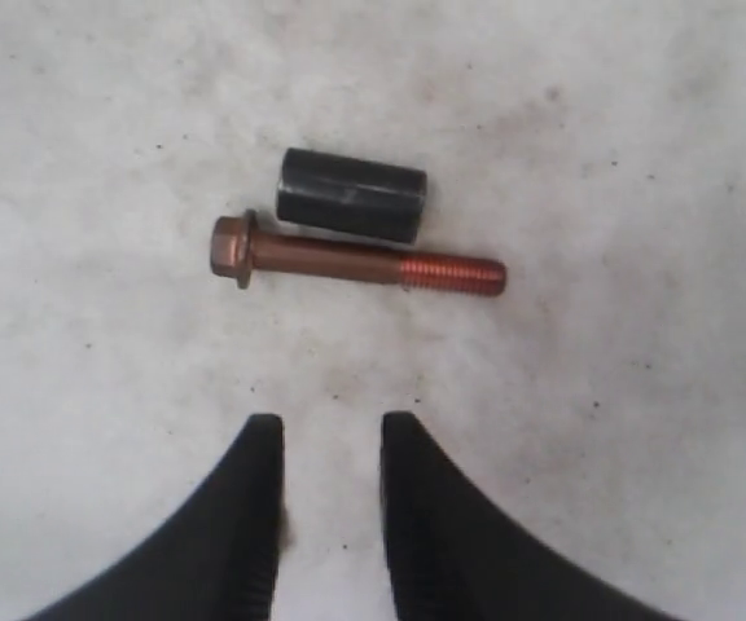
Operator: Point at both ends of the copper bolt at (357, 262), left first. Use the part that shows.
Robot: (210, 245) and (506, 280)
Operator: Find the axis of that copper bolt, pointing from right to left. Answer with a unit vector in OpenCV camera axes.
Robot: (-0.99, -0.11, -0.09)
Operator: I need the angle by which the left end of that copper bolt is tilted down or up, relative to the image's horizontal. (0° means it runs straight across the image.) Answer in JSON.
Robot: {"direction": "up", "degrees": 7}
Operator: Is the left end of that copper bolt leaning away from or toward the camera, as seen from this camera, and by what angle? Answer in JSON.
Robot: {"direction": "toward", "degrees": 3}
